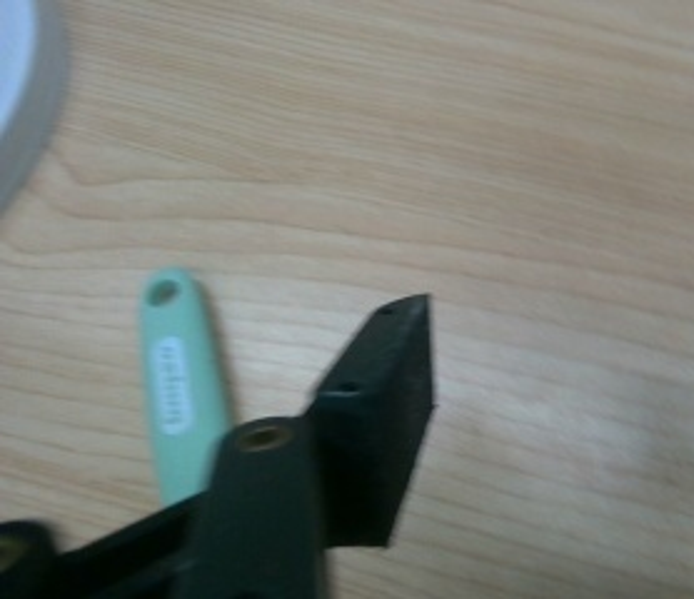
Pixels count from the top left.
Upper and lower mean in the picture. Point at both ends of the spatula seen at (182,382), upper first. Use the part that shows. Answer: (170,268) and (194,498)
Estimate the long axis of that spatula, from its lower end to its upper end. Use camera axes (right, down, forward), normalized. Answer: [-0.21, -0.83, 0.51]
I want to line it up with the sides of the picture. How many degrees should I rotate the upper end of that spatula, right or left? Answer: turn it 6° right
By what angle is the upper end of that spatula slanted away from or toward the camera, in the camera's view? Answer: 27° away
